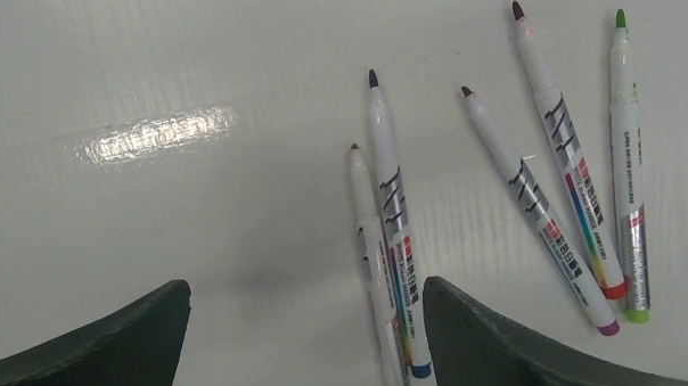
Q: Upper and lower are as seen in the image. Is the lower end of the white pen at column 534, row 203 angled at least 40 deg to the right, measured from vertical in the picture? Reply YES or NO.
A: NO
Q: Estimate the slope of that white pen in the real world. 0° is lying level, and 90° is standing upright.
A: 2 deg.
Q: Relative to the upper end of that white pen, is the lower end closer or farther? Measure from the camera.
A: Farther.
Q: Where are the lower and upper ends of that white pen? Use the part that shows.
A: column 613, row 334 and column 463, row 87
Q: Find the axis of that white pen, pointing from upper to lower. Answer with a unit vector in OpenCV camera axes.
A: x=0.57, y=0.80, z=0.17
